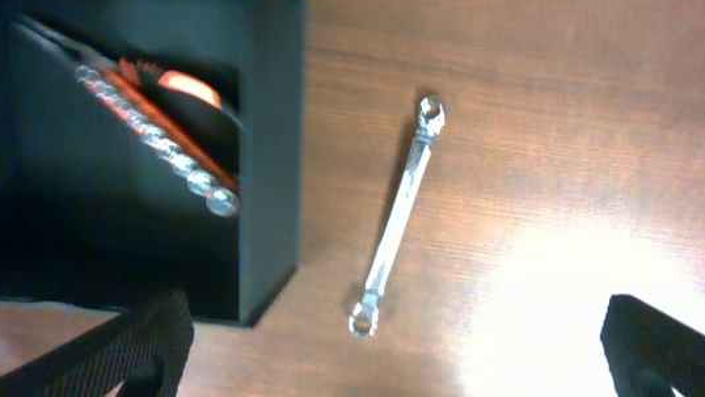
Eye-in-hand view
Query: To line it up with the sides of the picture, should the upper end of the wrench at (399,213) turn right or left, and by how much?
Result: turn it left by 18°
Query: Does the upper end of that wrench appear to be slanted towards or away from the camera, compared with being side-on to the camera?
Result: towards
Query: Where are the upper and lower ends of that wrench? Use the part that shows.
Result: (438,96) and (358,337)
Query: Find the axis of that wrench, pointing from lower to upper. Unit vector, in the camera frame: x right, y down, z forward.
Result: [0.28, -0.92, -0.28]
